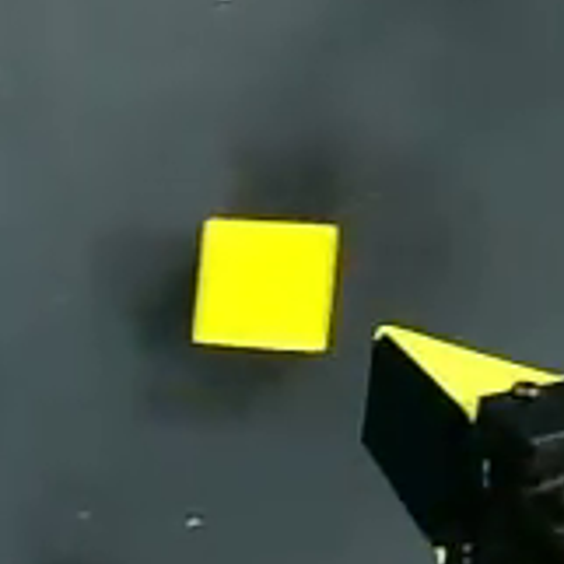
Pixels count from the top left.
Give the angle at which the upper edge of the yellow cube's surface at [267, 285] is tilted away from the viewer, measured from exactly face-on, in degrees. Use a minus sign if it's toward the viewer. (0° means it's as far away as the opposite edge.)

0

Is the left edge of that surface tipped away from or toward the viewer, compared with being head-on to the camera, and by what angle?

2° away

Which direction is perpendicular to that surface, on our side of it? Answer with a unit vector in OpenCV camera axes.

[-0.02, 0.00, -1.00]

